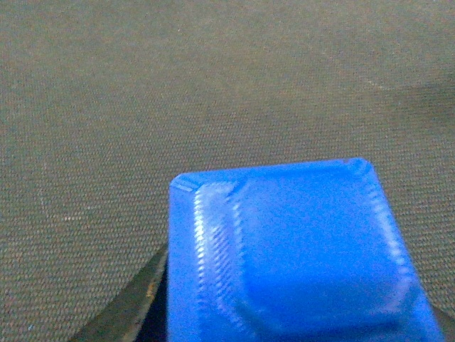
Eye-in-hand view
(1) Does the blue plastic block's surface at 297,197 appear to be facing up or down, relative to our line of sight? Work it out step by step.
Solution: Normal (right, down, forward): x=-0.01, y=-0.48, z=-0.88
Result: Up
